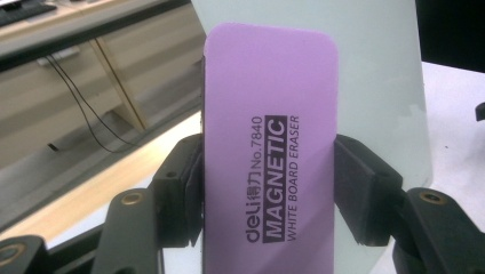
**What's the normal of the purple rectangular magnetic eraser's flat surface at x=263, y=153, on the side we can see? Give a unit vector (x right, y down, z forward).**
[0.17, -0.07, -0.98]

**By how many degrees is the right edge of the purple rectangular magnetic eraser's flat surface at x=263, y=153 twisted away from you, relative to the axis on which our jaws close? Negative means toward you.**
10

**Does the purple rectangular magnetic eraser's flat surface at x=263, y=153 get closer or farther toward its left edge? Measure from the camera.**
Closer.

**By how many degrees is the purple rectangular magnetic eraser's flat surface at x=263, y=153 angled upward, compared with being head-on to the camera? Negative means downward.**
0

